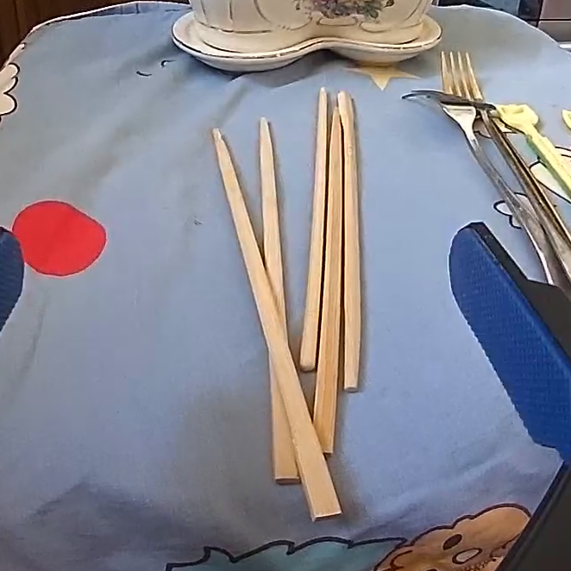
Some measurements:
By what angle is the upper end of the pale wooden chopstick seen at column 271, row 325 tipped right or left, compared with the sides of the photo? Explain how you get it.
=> Ends: upper column 216, row 128; lower column 328, row 517
Result: 16° left
